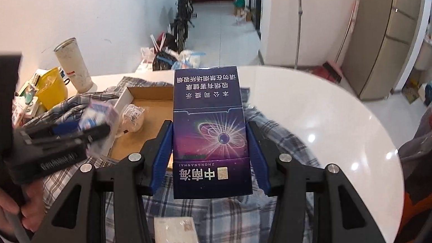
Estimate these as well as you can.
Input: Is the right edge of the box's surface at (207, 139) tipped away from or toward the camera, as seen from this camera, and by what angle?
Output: 2° toward the camera
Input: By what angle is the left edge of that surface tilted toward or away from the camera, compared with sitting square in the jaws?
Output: 2° away from the camera
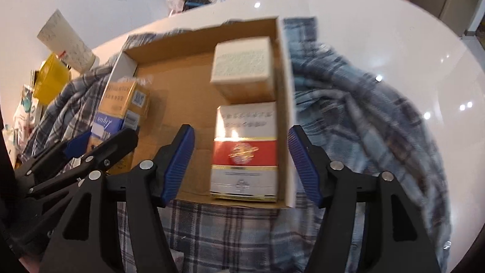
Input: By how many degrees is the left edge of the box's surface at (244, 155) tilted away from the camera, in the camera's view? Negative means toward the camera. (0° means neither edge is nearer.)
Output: 15
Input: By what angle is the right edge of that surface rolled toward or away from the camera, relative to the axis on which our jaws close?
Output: 17° toward the camera
